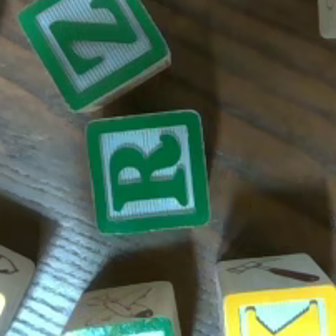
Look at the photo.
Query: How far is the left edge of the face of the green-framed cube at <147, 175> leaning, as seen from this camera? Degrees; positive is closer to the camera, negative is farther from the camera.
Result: -3
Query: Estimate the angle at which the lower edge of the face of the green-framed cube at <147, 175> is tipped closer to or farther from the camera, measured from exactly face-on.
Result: 7 degrees farther from the camera
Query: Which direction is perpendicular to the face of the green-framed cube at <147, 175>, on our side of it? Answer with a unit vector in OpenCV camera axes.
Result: x=-0.01, y=0.11, z=-0.99
